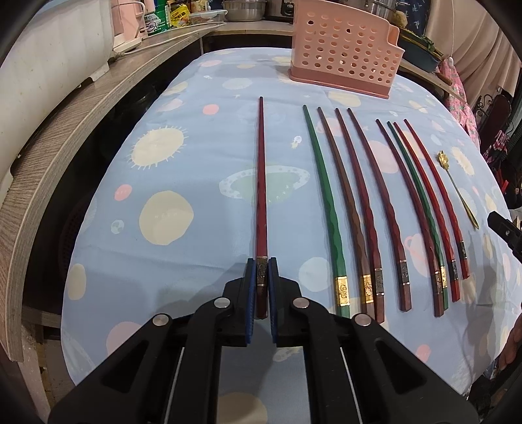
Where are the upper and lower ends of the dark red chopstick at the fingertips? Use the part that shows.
<260, 97> and <261, 318>

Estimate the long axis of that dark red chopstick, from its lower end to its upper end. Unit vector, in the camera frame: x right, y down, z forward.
[0.00, -0.86, 0.51]

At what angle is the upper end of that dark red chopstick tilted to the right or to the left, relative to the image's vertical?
0°

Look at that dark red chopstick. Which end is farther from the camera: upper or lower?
upper

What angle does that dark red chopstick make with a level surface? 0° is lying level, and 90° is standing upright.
1°

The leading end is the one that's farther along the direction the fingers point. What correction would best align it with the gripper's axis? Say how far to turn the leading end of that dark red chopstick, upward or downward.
turn it down by 44°

